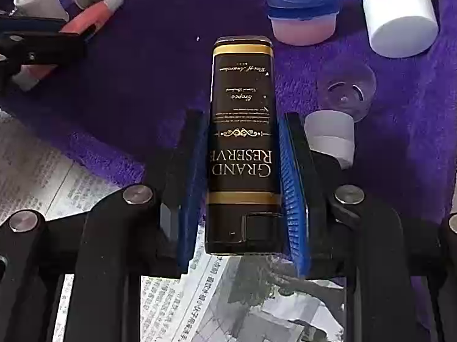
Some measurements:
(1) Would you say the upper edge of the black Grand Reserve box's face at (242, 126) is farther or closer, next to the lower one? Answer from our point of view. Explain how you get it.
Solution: Normal (right, down, forward): [-0.04, -0.32, -0.95]
Result: farther
